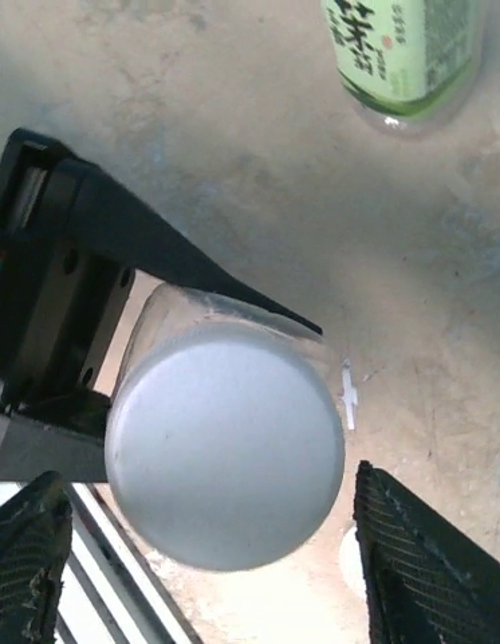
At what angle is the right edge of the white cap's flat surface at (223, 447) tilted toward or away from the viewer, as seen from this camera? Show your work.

Normal (right, down, forward): (0.09, 0.06, -0.99)
Result: 3° away from the viewer

